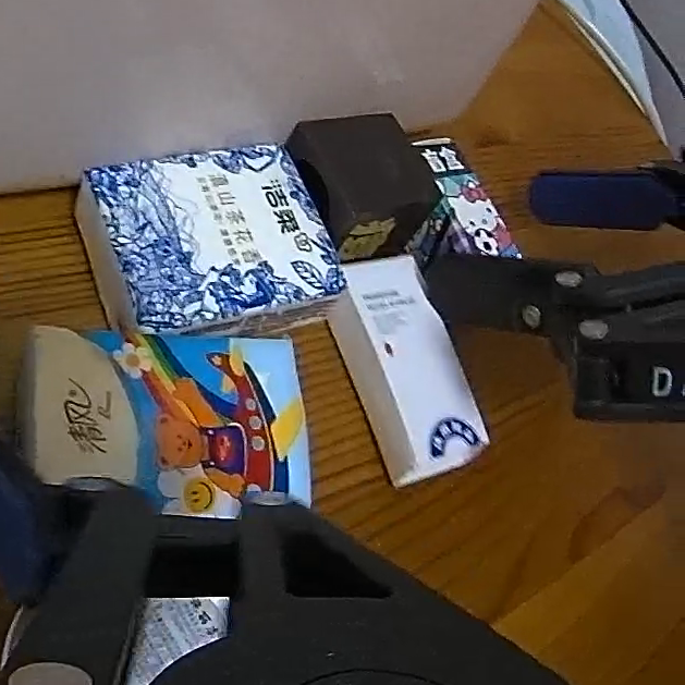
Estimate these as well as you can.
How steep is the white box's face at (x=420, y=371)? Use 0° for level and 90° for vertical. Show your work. Normal (right, down, forward): [0.46, -0.46, -0.76]
Up: [0.48, -0.47, -0.74]
Result: 2°
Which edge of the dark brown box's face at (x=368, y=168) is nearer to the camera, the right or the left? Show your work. Normal (right, down, forward): [0.48, -0.44, -0.76]
Result: the left edge
